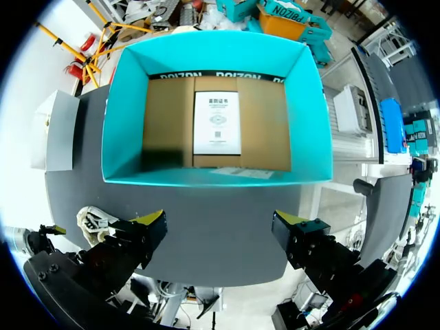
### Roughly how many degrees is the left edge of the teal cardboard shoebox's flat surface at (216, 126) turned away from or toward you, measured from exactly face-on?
Away by 1 degree

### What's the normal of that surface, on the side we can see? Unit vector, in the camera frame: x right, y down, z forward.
x=0.00, y=0.03, z=-1.00

